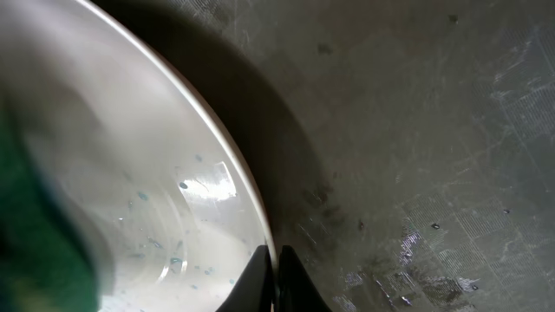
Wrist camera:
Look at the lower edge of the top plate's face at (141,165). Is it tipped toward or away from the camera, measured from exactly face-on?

Away.

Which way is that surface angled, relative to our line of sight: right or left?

Left.

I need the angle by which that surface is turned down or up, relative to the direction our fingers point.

0 degrees.

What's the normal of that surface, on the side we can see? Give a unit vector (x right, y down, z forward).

x=-0.18, y=0.41, z=-0.89

